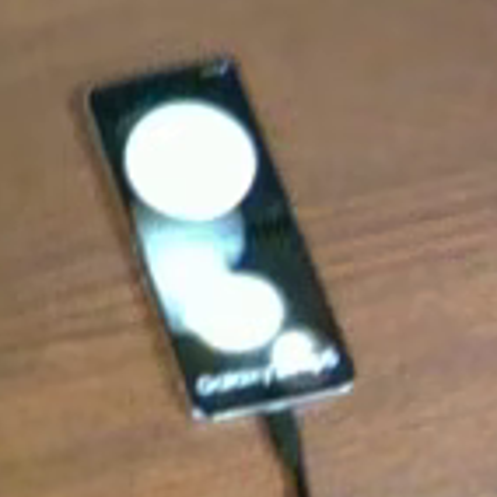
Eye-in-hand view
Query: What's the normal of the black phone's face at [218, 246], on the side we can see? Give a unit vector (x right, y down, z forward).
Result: (0.31, -0.39, -0.87)
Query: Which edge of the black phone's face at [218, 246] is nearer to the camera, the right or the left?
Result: Left.
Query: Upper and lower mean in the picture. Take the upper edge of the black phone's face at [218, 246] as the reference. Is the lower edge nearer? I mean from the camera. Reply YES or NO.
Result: YES
